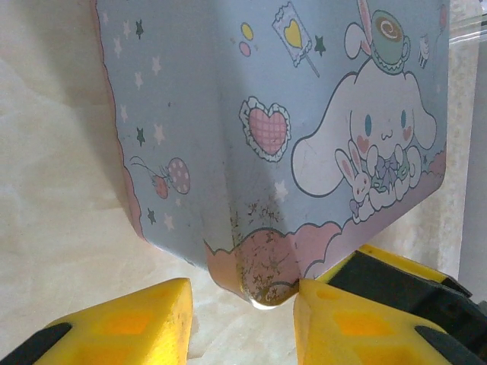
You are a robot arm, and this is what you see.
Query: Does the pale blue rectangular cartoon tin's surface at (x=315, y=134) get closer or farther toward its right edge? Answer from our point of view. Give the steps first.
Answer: Normal (right, down, forward): [0.62, 0.06, -0.78]
Result: farther
